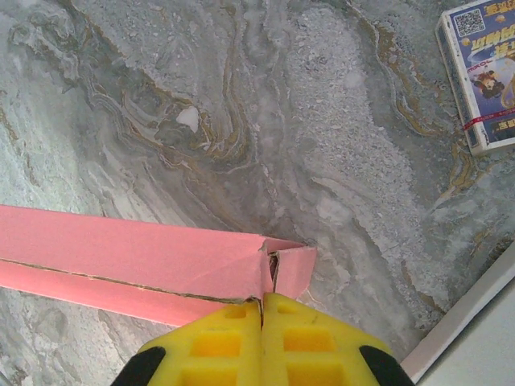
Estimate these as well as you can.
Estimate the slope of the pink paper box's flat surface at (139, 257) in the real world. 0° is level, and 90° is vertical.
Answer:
39 degrees
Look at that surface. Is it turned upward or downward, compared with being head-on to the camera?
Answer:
up
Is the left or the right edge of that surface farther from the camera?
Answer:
left
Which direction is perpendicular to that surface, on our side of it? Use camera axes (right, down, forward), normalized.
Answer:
(-0.22, -0.67, -0.71)
